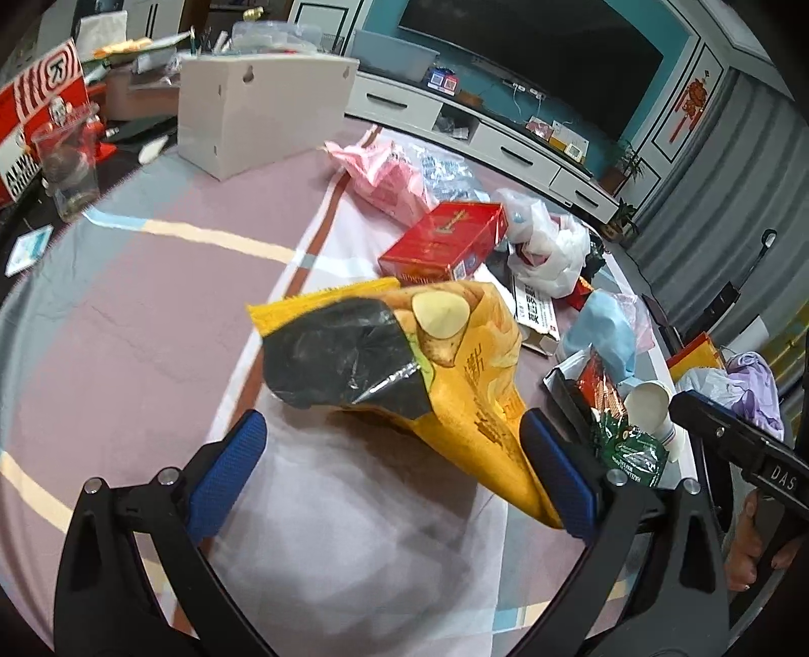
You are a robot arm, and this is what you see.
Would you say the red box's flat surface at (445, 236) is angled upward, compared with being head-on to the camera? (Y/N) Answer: Y
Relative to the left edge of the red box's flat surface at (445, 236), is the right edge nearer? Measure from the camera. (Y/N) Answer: Y
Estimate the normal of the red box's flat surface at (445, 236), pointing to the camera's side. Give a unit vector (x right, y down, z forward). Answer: x=-0.26, y=-0.65, z=-0.72
